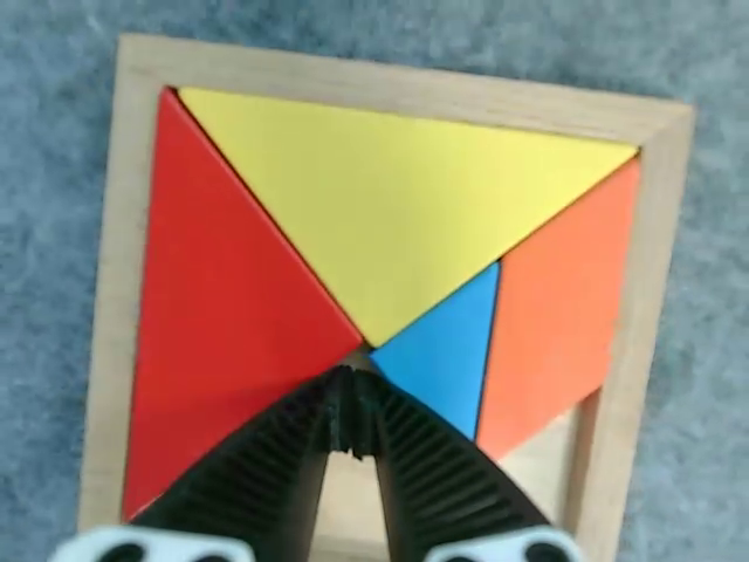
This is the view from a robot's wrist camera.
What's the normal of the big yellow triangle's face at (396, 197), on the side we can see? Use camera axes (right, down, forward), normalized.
x=-0.05, y=0.03, z=-1.00

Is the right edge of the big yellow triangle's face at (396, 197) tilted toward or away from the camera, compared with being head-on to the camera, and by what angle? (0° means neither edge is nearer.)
1 deg toward.

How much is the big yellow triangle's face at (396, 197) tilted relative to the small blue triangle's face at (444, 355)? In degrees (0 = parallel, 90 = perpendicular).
4 deg.

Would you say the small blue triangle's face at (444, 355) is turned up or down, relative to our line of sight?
Down.

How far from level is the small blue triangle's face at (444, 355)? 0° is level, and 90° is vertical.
2 deg.

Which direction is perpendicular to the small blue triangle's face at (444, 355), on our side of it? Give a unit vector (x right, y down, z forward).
x=-0.06, y=0.10, z=-0.99

